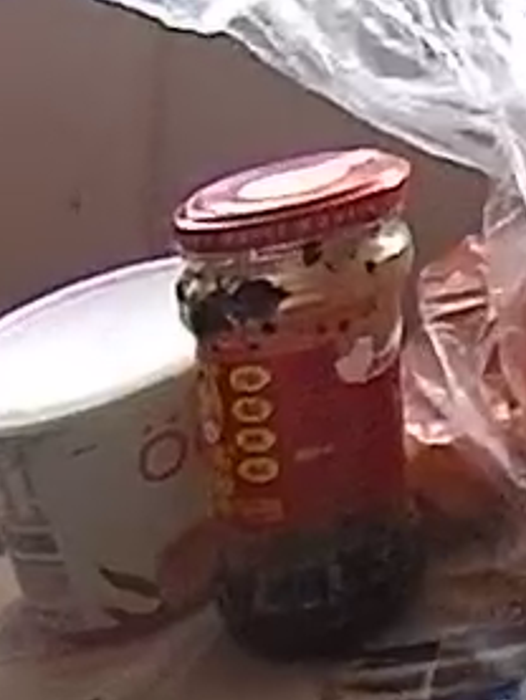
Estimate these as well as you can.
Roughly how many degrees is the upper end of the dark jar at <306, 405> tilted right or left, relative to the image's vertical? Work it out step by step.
Ends: upper <300, 155>; lower <330, 655>
Result: Left by 3°
